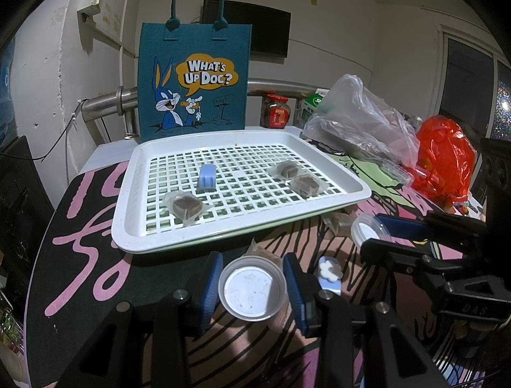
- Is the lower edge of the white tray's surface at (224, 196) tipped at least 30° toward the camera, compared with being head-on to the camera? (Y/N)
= Y
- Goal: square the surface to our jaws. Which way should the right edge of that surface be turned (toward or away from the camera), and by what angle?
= Turn it 4° toward the camera.
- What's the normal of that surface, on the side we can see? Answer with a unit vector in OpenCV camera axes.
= [0.10, -0.82, -0.57]
